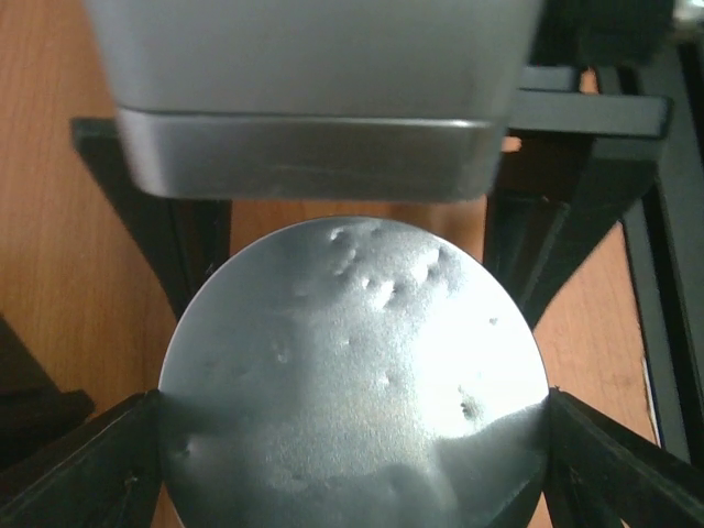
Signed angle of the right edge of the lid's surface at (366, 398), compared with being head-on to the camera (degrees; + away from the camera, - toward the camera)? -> -1
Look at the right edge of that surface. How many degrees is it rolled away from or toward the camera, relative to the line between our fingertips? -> 3 deg toward
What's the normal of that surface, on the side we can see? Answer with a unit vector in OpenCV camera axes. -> x=-0.05, y=-0.19, z=-0.98
